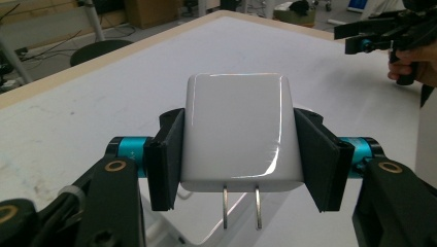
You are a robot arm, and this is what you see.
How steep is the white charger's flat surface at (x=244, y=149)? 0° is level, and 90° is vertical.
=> 26 degrees
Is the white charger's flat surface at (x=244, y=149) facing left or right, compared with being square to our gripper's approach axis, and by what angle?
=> 3 degrees left
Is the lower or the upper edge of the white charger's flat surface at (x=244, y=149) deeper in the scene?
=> upper
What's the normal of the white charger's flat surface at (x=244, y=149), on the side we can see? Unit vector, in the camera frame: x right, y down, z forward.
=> x=-0.04, y=-0.39, z=-0.92
